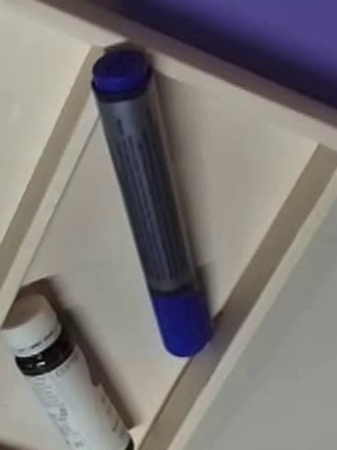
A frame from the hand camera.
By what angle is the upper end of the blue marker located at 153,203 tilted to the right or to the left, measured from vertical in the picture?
Left by 14 degrees.
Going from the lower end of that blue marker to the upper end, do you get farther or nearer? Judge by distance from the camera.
Nearer.
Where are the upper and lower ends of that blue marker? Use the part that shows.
115,45 and 191,357
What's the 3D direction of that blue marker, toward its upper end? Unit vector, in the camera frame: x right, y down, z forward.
[-0.17, -0.72, -0.67]
